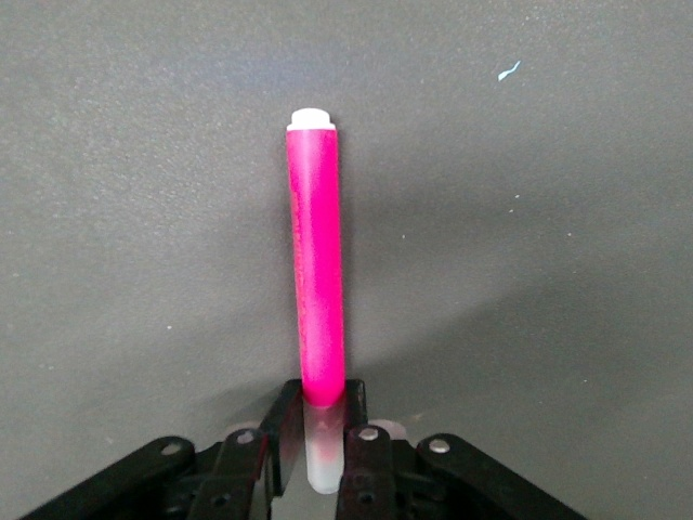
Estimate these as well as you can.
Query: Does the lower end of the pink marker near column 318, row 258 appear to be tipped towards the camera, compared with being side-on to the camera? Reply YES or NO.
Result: NO
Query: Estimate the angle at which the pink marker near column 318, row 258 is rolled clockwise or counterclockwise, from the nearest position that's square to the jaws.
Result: 0 degrees
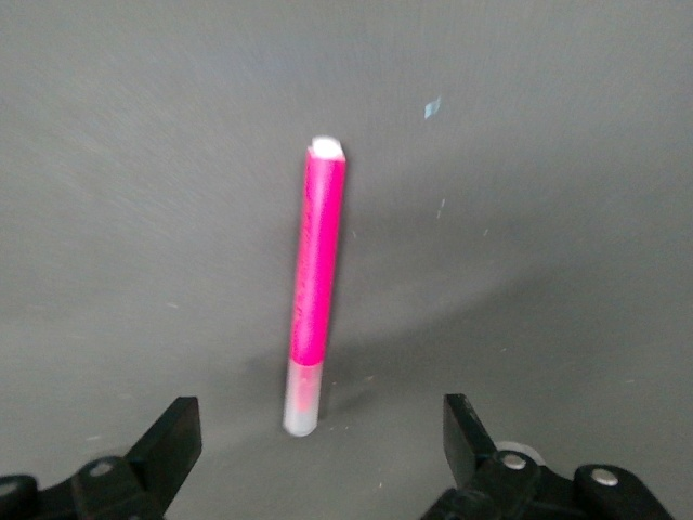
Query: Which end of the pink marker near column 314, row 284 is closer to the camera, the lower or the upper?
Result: upper
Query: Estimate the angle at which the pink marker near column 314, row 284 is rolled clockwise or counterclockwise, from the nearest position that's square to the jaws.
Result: clockwise by 7 degrees
